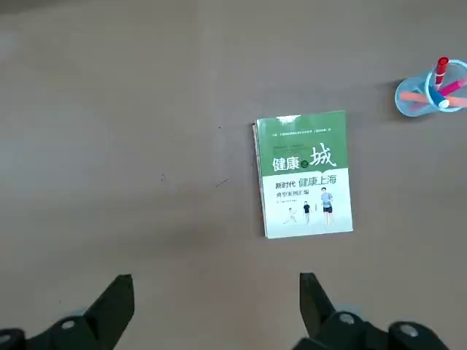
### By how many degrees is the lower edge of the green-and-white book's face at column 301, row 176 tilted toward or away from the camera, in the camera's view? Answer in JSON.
{"direction": "away", "degrees": 5}

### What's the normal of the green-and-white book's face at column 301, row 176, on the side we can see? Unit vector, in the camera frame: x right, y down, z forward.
x=0.01, y=0.08, z=-1.00

